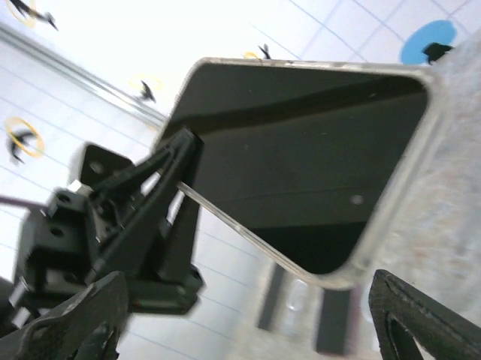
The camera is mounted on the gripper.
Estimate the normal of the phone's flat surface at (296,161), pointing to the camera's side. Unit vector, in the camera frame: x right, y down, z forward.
(-0.69, -0.29, -0.66)
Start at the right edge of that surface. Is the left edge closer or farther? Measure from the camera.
Farther
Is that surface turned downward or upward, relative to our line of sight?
Upward
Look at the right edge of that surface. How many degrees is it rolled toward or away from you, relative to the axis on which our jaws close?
42° toward me
